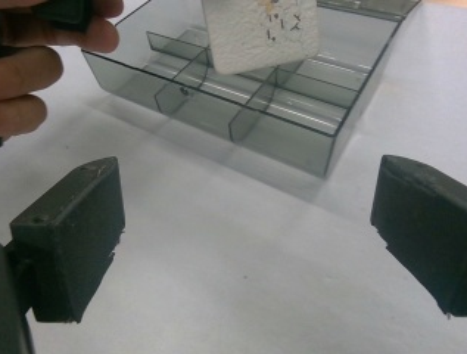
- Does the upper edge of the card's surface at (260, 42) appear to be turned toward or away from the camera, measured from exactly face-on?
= Toward.
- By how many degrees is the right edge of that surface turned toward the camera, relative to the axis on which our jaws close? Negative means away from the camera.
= -1
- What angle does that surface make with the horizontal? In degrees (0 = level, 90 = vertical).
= 67°.
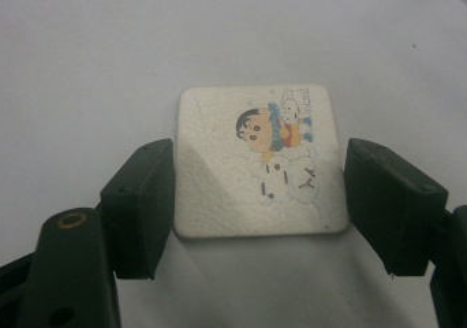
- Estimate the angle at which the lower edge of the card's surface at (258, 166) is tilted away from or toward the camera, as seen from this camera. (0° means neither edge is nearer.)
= 21° toward.
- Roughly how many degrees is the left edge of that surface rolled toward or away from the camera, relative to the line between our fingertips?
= 0°.
